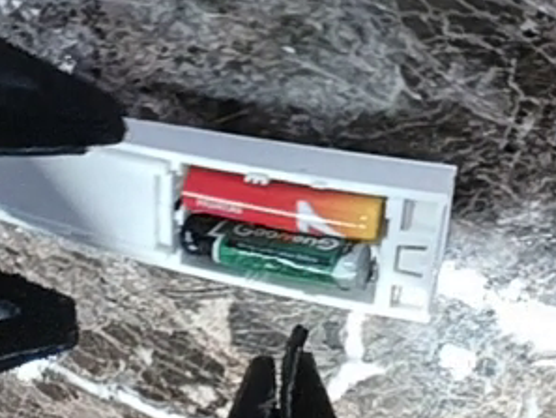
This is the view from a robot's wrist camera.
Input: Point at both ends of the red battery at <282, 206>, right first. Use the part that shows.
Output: <381, 222> and <182, 188>
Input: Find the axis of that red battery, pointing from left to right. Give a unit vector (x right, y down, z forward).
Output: (0.94, 0.16, -0.31)
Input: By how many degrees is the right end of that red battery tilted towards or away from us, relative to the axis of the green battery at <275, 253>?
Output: 0°.
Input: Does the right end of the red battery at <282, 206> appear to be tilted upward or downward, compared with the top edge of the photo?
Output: Down.
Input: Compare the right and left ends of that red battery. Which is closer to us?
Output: Right.
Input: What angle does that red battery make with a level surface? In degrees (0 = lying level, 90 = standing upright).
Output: 1°.
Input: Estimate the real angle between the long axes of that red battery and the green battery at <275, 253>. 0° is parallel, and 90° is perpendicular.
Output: 1°.
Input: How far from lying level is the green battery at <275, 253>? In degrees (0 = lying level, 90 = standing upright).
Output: 2°.
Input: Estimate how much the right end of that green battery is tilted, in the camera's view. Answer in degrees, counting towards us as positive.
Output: 18
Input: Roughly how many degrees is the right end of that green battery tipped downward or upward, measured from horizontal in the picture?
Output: 12° down.
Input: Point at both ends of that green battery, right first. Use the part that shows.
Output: <371, 271> and <181, 231>
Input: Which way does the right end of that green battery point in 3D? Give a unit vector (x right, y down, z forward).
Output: (0.93, 0.18, -0.31)
